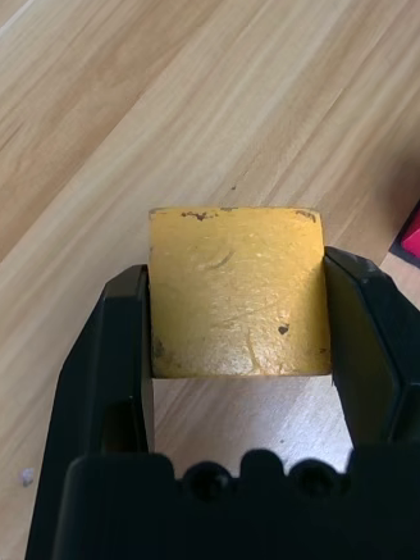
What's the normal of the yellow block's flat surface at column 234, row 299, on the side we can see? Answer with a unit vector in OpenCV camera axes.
x=0.09, y=-0.17, z=-0.98

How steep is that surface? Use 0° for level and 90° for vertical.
6°

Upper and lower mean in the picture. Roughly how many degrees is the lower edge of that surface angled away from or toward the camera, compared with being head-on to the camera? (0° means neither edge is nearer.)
toward by 8°

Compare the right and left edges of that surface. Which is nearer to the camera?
left

